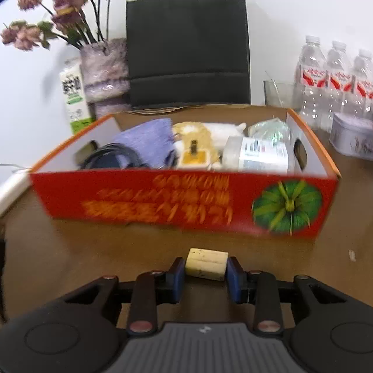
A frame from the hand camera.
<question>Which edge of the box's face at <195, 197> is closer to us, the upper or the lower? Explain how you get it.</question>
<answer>Normal (right, down, forward): [-0.22, 0.59, -0.77]
Result: upper</answer>
